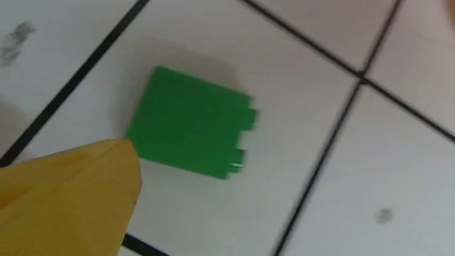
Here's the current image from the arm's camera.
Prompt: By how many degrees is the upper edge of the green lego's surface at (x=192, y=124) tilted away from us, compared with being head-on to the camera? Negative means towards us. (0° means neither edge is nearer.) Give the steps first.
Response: Normal (right, down, forward): (0.16, -0.04, -0.99)
Result: 2

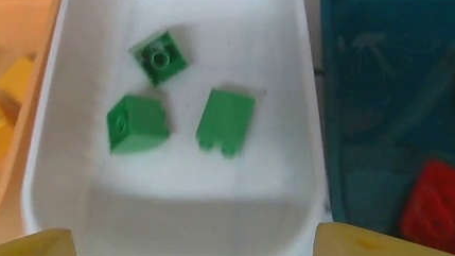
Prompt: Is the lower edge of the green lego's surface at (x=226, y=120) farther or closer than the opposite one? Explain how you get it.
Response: Normal (right, down, forward): (-0.06, -0.38, -0.92)
Result: closer

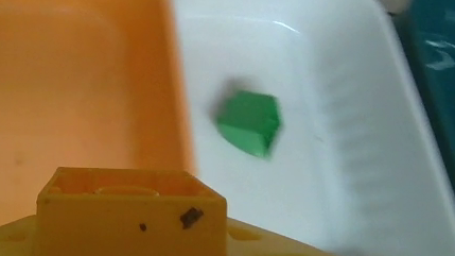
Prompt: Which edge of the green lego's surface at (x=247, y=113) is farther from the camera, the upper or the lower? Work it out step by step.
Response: Normal (right, down, forward): (-0.19, -0.51, -0.84)
Result: upper

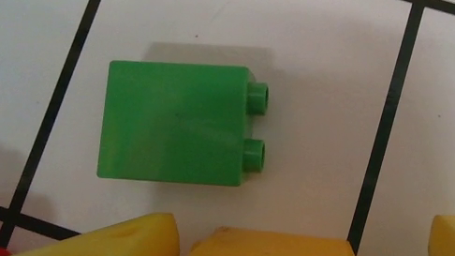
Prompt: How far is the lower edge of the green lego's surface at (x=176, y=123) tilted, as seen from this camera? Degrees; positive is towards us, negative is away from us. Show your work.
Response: Normal (right, down, forward): (-0.21, -0.03, -0.98)
Result: 3

